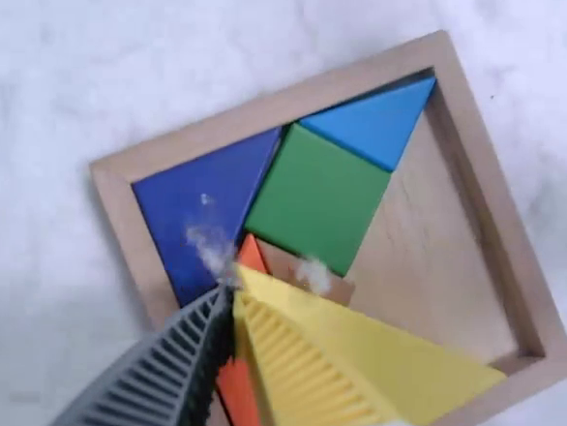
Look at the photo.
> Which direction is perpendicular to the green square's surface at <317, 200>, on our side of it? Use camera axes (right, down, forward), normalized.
(0.17, -0.06, -0.98)
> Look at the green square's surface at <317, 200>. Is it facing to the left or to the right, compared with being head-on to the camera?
Right.
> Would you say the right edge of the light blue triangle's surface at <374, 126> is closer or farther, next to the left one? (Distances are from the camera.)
Farther.
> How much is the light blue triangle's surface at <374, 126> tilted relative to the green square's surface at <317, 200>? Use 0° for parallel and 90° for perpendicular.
4°.
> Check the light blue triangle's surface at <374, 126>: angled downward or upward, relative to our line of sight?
Up.
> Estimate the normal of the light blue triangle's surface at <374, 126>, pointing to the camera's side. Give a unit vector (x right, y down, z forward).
(0.19, -0.12, -0.97)
